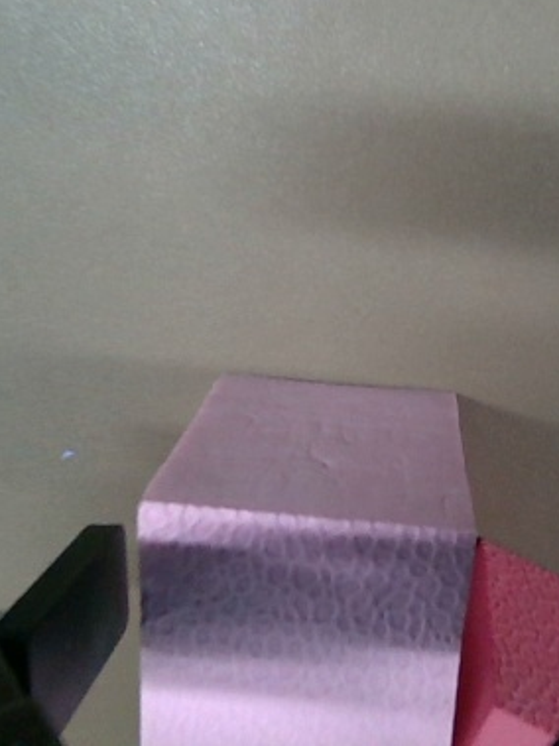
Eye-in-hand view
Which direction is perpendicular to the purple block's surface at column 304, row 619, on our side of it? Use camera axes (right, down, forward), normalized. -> [-0.17, 0.33, -0.93]
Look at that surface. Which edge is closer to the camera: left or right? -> The right edge.
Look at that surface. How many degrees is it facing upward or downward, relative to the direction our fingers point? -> 7° downward.
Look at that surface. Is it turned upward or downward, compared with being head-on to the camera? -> Downward.
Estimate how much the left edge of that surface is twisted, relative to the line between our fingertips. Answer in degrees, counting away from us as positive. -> 1
